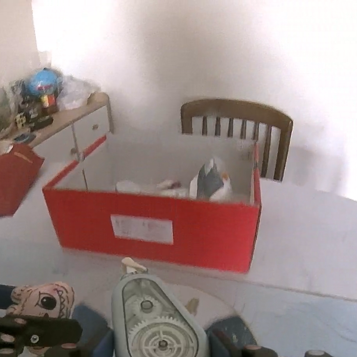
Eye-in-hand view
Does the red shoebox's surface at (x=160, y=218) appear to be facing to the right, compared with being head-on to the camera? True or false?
false

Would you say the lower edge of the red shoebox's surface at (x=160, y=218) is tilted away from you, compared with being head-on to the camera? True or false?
true

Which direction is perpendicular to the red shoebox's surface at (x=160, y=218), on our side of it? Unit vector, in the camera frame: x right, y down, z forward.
(-0.22, 0.50, -0.83)

